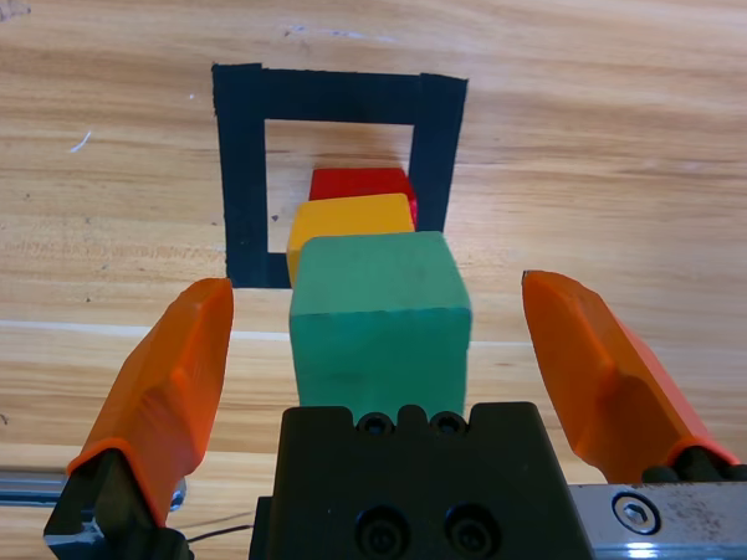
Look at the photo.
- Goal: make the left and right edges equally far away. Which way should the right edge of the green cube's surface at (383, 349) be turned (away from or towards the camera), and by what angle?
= Turn it 5° towards the camera.
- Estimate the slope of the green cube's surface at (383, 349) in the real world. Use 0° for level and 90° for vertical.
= 2°.
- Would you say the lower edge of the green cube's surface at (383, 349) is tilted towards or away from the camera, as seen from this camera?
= Away from the camera.
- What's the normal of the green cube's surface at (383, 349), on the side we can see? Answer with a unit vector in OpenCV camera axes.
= (0.06, 0.46, -0.88)
